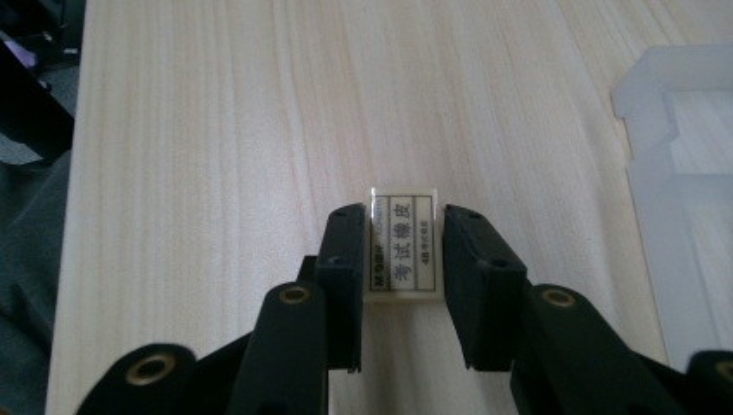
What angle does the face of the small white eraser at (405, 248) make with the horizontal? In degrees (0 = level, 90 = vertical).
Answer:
7 deg.
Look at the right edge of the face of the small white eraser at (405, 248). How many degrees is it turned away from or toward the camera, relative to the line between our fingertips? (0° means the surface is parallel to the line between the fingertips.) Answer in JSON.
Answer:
{"direction": "none", "degrees": 0}
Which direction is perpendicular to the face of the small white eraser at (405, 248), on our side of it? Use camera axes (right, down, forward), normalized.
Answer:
(0.01, -0.22, -0.97)
